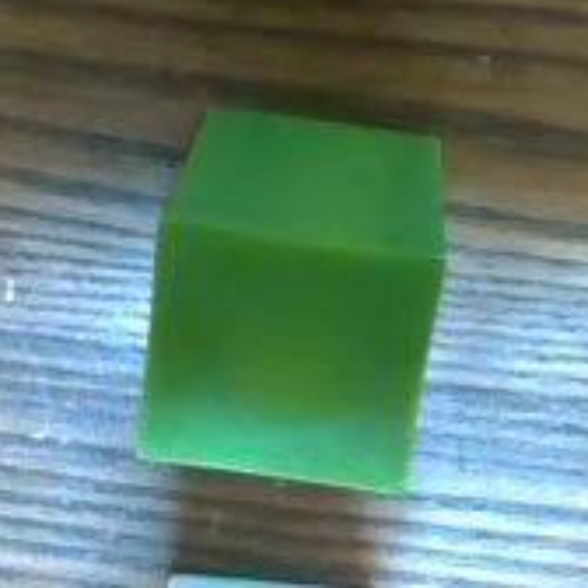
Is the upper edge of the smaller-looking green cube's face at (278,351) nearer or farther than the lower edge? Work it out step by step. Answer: Normal (right, down, forward): (-0.05, 0.49, -0.87)
Result: nearer
